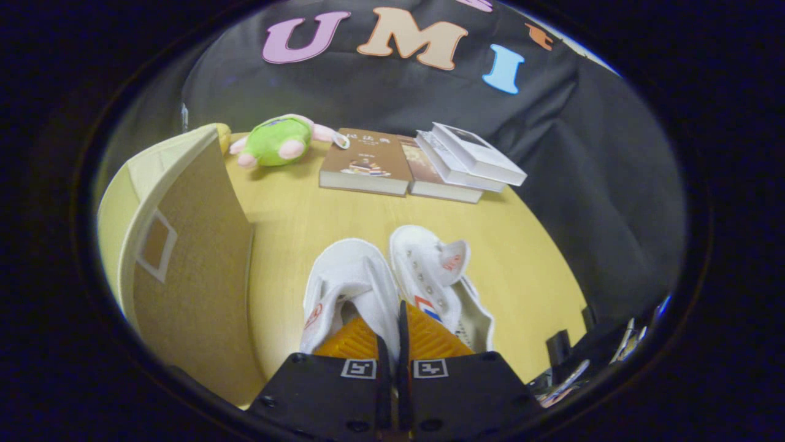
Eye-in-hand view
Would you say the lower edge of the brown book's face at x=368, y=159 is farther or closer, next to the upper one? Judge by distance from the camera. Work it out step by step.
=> Normal (right, down, forward): x=0.24, y=-0.68, z=-0.70
Result: closer
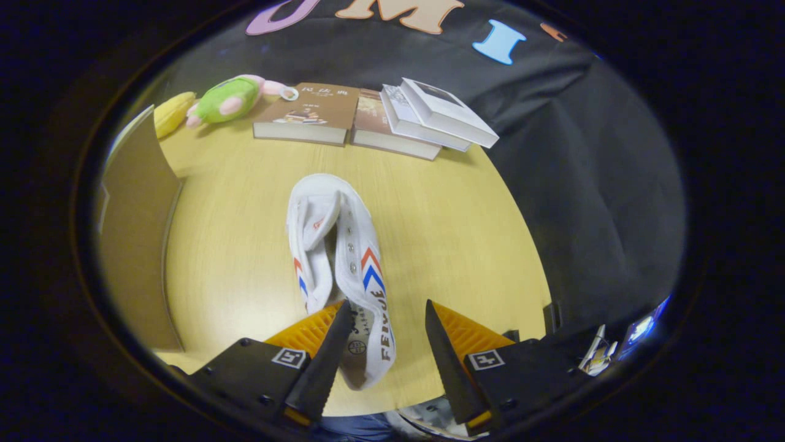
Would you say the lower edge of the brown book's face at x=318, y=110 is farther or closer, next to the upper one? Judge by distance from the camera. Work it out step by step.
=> Normal (right, down, forward): x=0.35, y=-0.49, z=-0.80
Result: closer
